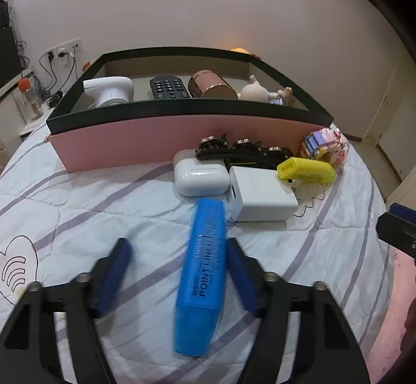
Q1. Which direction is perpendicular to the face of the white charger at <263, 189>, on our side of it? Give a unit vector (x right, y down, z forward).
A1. [0.18, -0.56, -0.81]

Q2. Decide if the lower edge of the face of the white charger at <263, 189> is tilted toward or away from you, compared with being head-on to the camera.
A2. Toward

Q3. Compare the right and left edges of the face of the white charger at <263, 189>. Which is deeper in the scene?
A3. Right

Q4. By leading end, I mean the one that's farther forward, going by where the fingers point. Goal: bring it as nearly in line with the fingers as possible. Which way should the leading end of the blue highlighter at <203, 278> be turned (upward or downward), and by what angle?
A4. Turn it down by 38 deg

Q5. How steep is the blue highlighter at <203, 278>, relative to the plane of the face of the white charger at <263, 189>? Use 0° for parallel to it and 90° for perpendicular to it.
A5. 3 deg

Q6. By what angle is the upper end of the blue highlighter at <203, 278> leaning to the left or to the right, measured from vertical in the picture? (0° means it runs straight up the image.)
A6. Right by 8 deg

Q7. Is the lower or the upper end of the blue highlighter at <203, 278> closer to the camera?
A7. Lower

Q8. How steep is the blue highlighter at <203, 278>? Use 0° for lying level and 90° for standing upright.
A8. 2 deg

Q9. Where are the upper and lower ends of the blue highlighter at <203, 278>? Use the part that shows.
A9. <211, 198> and <190, 356>

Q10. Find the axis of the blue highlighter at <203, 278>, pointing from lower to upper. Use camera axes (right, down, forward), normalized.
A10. [0.07, -0.78, 0.62]

